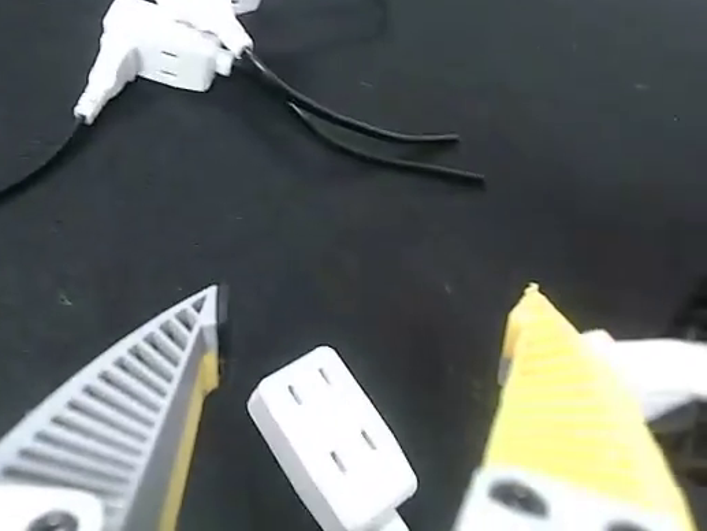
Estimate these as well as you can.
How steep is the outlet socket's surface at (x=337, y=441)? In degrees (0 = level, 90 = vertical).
4 degrees

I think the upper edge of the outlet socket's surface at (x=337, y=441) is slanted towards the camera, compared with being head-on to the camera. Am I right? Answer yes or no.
No

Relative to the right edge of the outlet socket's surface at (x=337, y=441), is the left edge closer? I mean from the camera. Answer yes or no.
Yes

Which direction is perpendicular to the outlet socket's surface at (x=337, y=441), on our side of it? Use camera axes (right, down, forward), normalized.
[0.26, -0.52, -0.81]

